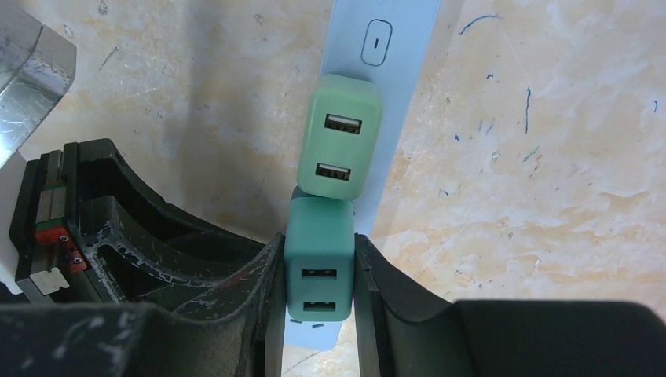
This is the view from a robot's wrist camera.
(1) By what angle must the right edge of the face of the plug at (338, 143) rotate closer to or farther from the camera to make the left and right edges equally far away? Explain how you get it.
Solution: Normal (right, down, forward): x=0.02, y=0.37, z=-0.93
Result: Turn it closer to the camera by 2 degrees
